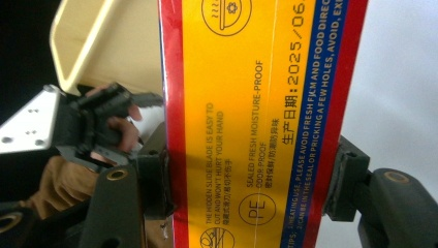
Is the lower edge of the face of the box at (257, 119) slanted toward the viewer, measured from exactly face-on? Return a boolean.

False

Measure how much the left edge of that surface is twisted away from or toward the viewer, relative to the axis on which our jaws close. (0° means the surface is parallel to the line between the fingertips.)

3° away

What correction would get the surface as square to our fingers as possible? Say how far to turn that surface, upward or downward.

0°

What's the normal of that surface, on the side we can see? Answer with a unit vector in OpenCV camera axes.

[-0.04, 0.31, -0.95]

